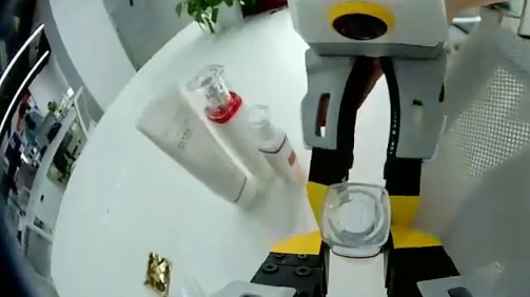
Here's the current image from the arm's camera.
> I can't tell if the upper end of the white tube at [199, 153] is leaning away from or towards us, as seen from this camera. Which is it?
towards us
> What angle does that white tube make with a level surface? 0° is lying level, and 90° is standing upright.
87°
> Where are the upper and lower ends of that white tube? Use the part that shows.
[155, 98] and [250, 202]
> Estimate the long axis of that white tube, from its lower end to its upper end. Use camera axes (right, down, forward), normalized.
[-0.41, -0.61, -0.68]
